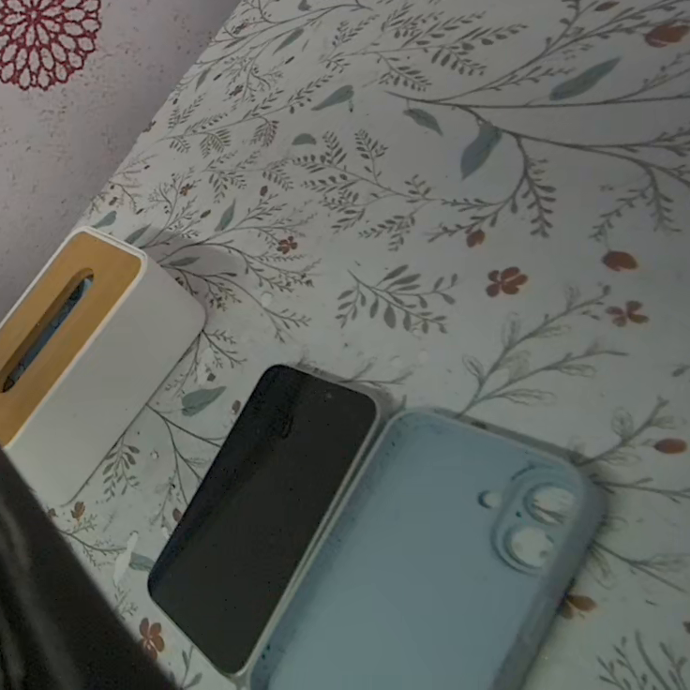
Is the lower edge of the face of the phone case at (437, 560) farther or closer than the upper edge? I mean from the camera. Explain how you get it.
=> Normal (right, down, forward): [-0.53, -0.53, -0.66]
Result: closer
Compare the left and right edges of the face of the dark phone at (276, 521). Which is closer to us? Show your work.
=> Normal (right, down, forward): [-0.52, -0.50, -0.69]
Result: the right edge
